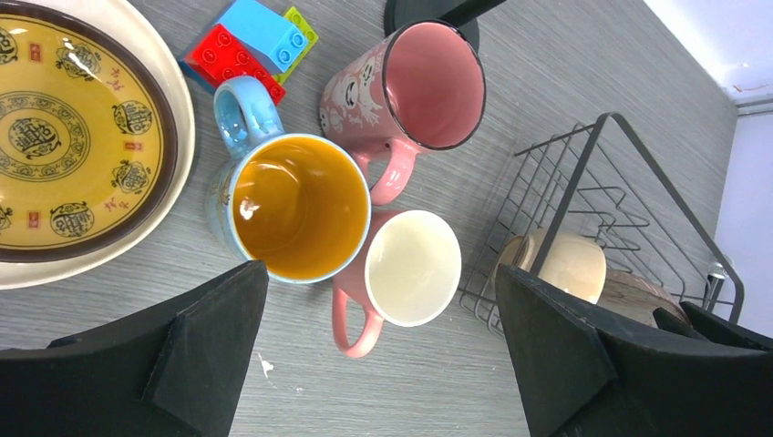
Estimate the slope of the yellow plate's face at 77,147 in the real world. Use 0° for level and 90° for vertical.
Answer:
1 degree.
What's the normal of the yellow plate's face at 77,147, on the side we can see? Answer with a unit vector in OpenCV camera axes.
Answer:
[0.49, 0.06, -0.87]
